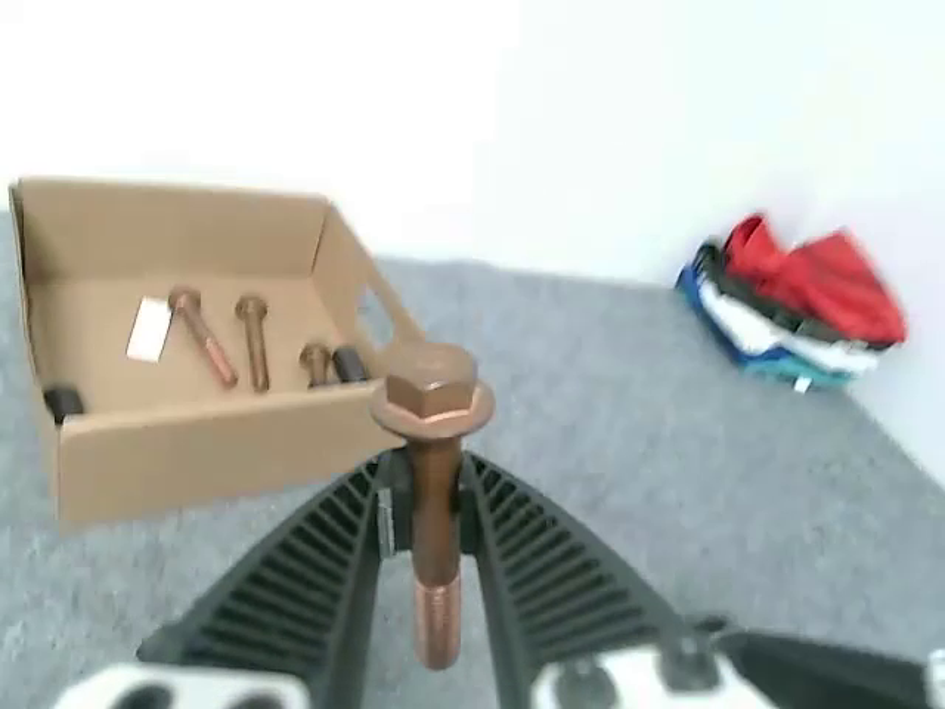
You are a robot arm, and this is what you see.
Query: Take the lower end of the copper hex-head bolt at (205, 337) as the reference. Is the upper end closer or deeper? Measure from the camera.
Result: deeper
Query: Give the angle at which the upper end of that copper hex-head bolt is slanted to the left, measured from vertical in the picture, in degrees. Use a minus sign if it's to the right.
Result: 30
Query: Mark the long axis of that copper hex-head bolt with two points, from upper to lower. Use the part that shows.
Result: (175, 286) and (233, 386)
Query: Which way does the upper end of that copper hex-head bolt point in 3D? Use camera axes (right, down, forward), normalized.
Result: [-0.56, -0.74, 0.36]
